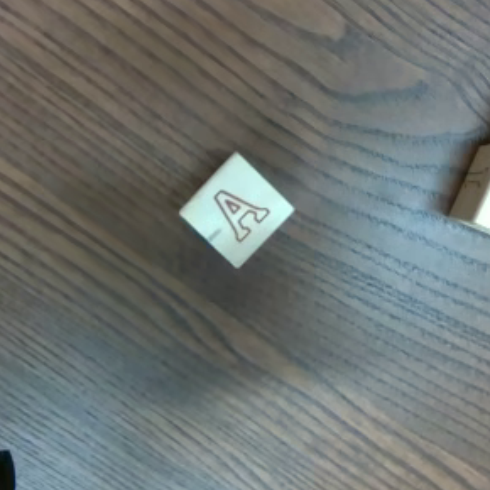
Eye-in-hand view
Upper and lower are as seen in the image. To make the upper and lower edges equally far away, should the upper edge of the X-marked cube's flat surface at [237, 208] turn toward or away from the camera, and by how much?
Turn it away from the camera by 3°
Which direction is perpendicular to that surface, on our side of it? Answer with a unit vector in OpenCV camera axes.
x=-0.02, y=0.11, z=-0.99
